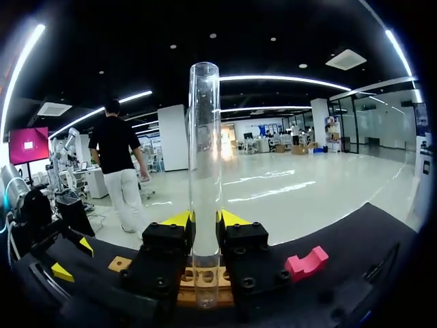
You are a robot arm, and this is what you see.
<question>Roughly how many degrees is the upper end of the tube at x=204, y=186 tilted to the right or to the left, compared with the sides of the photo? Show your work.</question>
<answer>Ends: upper x=204, y=62; lower x=206, y=308
Result: 0 deg.</answer>
